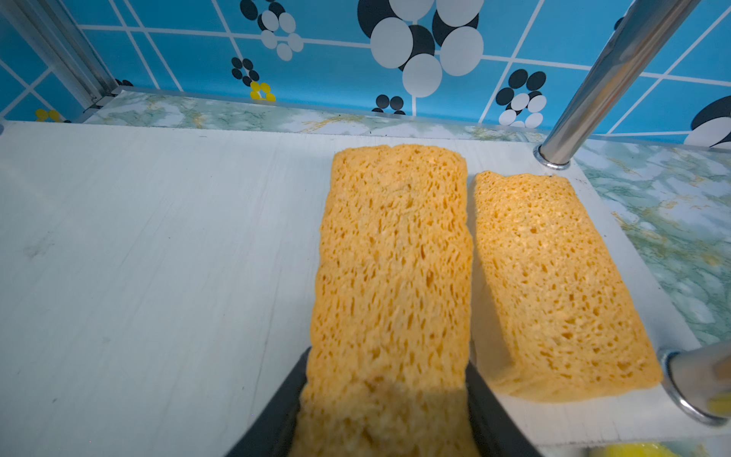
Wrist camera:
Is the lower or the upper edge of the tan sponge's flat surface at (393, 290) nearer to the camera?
Lower.
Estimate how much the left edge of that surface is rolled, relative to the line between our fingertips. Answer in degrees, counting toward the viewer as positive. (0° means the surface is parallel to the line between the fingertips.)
0
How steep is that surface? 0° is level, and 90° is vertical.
11 degrees.
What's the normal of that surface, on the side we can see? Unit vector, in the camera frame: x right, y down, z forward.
(-0.05, -0.41, -0.91)
